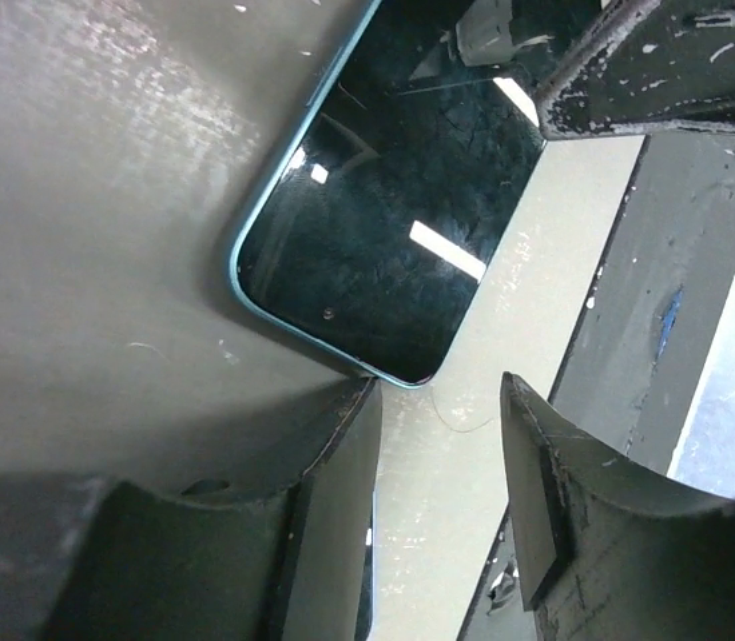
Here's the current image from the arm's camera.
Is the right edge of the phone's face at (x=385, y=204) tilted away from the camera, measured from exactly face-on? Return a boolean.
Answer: true
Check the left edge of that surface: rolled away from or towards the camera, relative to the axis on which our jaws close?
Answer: towards the camera
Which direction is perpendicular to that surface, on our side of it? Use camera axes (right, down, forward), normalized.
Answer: (0.54, 0.16, -0.83)
